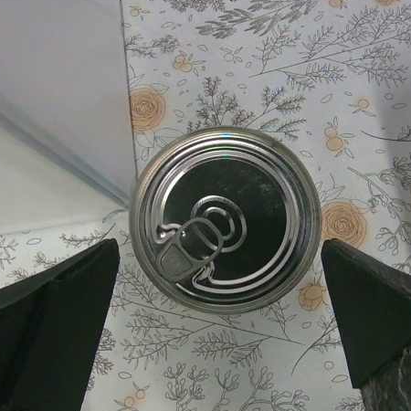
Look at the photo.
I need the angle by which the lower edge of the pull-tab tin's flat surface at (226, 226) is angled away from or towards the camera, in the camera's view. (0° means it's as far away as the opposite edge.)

5 degrees towards.

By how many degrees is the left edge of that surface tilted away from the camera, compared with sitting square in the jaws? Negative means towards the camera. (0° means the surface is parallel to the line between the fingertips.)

0

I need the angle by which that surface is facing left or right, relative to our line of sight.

0 degrees.

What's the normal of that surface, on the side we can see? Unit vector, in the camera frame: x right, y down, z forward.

x=-0.05, y=-0.14, z=-0.99

